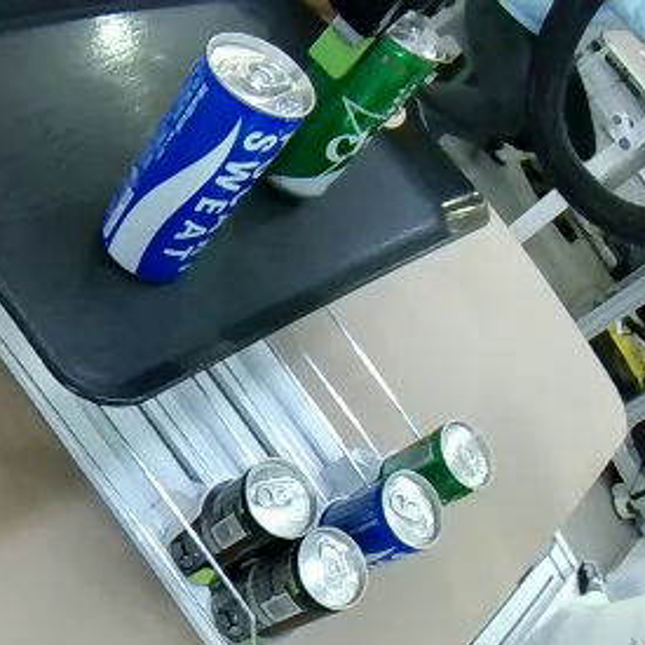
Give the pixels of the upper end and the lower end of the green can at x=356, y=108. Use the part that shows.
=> x=431, y=24 and x=282, y=193
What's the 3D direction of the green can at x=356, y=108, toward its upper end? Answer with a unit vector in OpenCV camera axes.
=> (0.45, -0.34, -0.83)
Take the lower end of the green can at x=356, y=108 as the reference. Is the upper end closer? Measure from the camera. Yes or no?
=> Yes
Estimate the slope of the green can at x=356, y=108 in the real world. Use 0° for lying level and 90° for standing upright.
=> 76°
